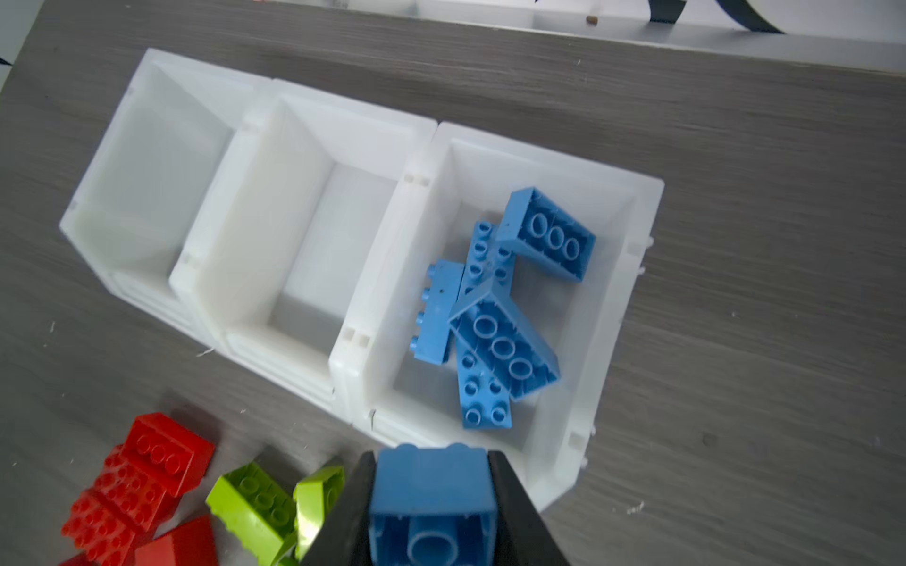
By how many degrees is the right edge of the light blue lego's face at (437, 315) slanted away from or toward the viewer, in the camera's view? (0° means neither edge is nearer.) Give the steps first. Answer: Normal (right, down, forward): [-0.08, -0.19, -0.98]
Result: Toward by 7 deg.
